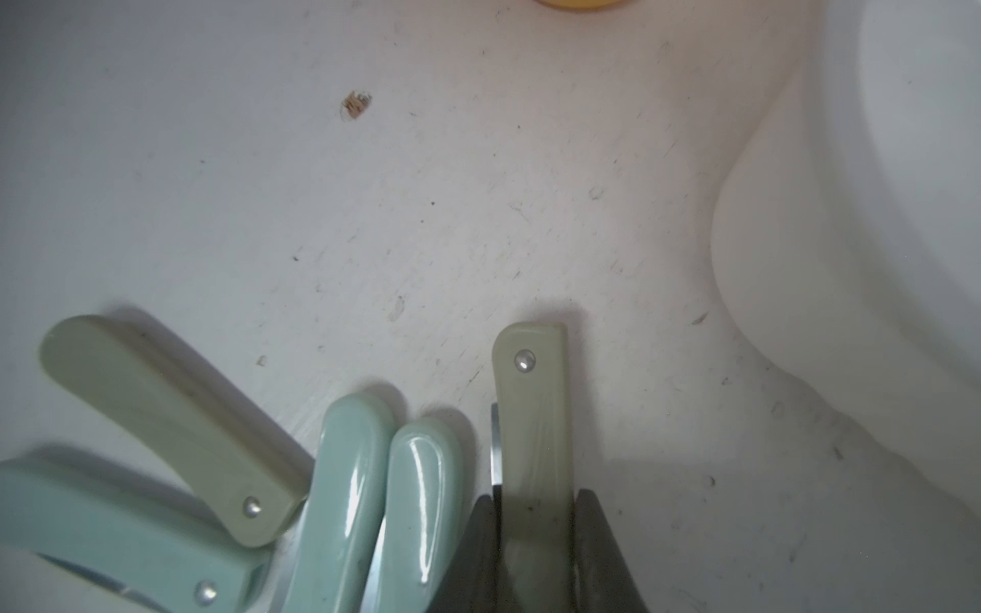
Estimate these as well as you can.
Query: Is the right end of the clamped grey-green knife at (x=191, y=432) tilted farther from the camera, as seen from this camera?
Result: Nope
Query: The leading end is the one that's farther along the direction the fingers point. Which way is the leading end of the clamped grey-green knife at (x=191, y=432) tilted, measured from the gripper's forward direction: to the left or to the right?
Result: To the left
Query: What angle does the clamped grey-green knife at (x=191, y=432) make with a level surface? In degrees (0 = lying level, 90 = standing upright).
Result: 2°
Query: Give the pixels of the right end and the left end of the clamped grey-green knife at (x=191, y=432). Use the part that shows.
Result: (x=288, y=527) and (x=70, y=317)
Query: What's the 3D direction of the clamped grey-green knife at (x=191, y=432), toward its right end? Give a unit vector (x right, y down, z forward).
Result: [0.79, 0.59, -0.16]
